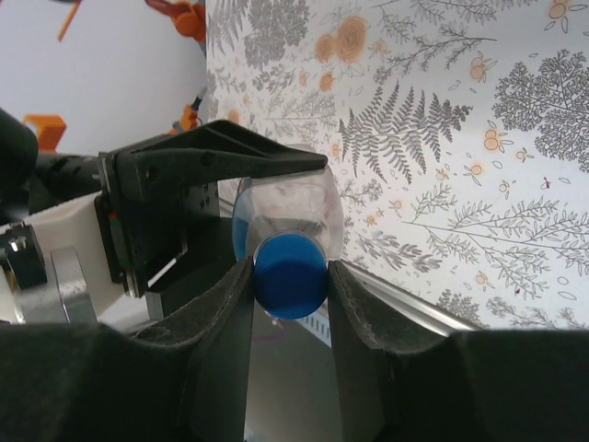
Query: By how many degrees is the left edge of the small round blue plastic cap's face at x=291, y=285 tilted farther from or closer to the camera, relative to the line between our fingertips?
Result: Closer by 1°
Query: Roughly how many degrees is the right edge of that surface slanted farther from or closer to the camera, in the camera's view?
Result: 0°
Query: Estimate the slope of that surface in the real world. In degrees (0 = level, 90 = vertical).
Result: 53°
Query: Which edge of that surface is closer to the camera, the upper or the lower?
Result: Upper
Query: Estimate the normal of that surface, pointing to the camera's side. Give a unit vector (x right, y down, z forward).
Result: (0.00, 0.30, -0.95)
